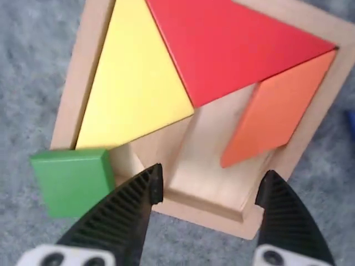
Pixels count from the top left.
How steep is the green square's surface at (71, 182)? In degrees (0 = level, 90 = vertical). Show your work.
Normal (right, down, forward): [-0.03, 0.36, -0.93]
Up: [-0.02, 0.31, -0.95]
Result: 3°
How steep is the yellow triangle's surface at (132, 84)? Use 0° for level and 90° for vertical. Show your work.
Normal (right, down, forward): [-0.05, 0.32, -0.95]
Up: [-0.02, 0.31, -0.95]
Result: 2°
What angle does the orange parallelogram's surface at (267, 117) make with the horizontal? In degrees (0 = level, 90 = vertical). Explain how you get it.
Normal (right, down, forward): [-0.05, 0.36, -0.93]
Up: [-0.02, 0.31, -0.95]
Result: 4°
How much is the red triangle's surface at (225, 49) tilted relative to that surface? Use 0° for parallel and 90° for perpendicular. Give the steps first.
Normal (right, down, forward): [-0.01, 0.30, -0.95]
Other normal: [-0.05, 0.36, -0.93]
Result: 4°
